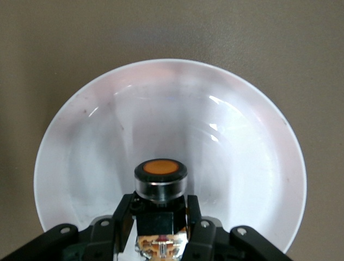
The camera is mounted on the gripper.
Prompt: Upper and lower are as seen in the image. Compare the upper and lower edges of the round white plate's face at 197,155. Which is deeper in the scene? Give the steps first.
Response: Normal (right, down, forward): (-0.02, 0.19, -0.98)
Result: The lower edge.

